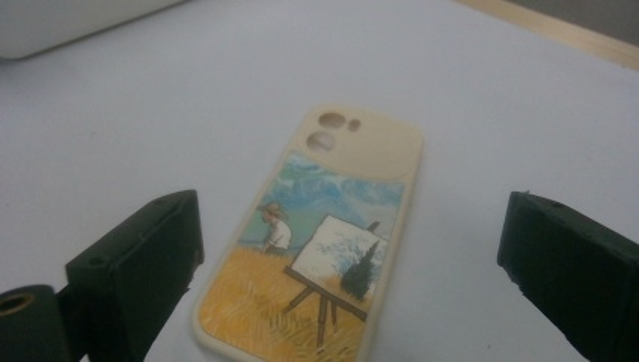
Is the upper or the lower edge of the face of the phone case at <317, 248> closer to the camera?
The lower edge
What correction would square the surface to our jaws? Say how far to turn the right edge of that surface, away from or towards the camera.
Turn it towards the camera by 1°
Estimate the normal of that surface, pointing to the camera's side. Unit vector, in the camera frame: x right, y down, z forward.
[0.02, -0.61, -0.79]
